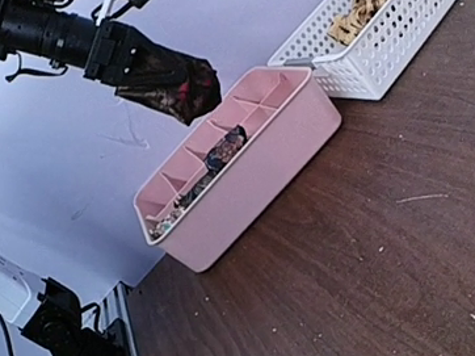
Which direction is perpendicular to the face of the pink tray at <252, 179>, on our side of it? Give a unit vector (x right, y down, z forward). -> [0.36, 0.29, -0.88]
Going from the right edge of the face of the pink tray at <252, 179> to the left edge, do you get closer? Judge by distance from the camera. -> yes
